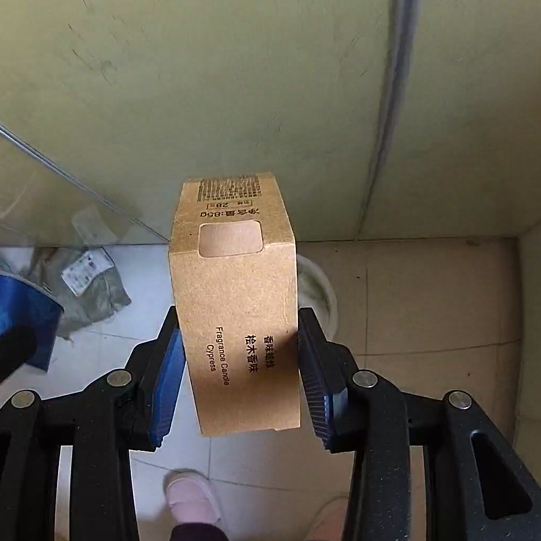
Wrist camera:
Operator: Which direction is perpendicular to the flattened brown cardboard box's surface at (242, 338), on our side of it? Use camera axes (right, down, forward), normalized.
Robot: (0.14, 0.34, -0.93)
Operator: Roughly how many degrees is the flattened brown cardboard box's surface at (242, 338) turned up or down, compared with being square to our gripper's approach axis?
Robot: 0 degrees.
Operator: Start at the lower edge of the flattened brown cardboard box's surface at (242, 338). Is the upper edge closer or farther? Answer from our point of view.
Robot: Closer.
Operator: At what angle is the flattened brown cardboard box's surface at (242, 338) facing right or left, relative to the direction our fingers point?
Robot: Right by 2 degrees.
